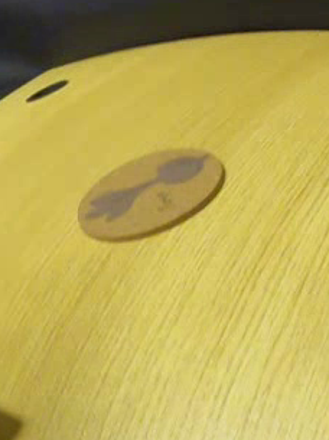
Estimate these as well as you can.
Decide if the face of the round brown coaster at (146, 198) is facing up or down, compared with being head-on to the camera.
Up
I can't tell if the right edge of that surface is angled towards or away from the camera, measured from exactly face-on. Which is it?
Towards the camera
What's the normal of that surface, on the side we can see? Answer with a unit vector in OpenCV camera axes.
[-0.33, -0.71, -0.63]
